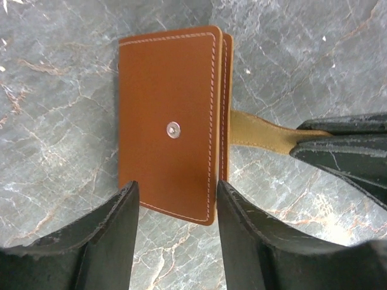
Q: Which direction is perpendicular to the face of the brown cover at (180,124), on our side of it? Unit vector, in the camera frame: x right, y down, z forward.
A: x=-0.53, y=0.11, z=-0.84
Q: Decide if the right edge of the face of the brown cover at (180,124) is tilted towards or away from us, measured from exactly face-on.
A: towards
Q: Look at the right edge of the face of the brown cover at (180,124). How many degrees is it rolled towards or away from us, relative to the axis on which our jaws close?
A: 35° towards
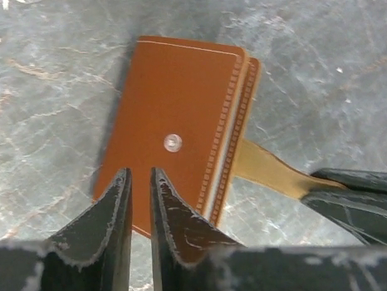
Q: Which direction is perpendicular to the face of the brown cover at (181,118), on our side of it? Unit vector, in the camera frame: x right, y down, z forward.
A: x=-0.52, y=-0.06, z=-0.85
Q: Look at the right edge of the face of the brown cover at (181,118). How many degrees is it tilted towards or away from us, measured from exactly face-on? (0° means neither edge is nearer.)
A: 33° towards
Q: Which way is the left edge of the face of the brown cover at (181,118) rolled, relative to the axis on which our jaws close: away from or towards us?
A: away
